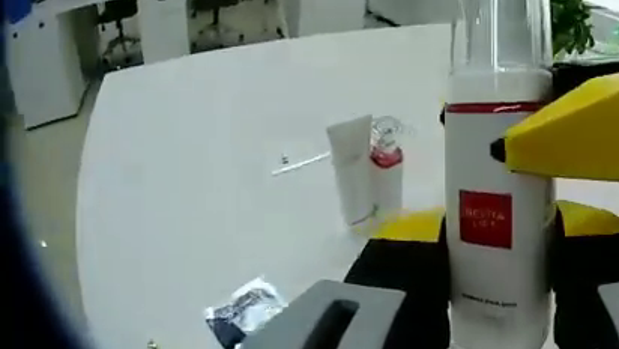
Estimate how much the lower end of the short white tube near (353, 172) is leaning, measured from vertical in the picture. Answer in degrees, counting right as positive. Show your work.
Ends: lower (361, 229); upper (347, 115)
Result: 7

